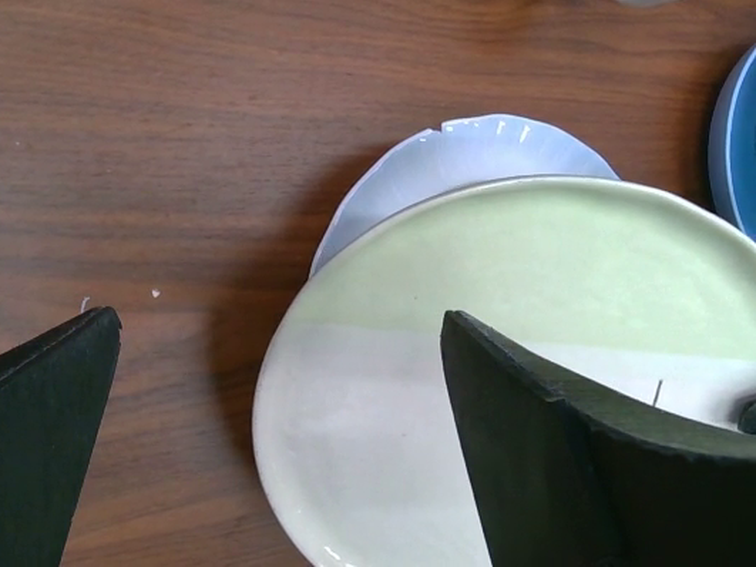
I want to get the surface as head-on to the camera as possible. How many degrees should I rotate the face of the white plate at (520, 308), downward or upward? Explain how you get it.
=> Normal (right, down, forward): (0.11, 0.36, -0.93)
Result: turn it up by 24 degrees
